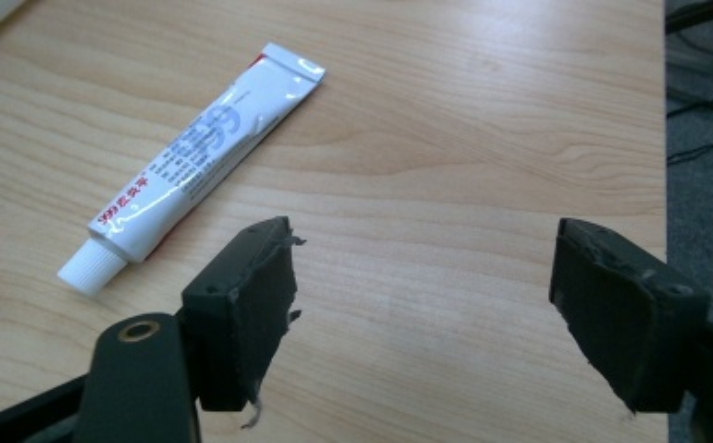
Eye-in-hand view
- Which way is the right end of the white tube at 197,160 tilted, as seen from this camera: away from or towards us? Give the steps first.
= Ends: right 309,53; left 68,284
Axis, left to right (right, down, forward): (0.53, -0.75, 0.40)
Result: away
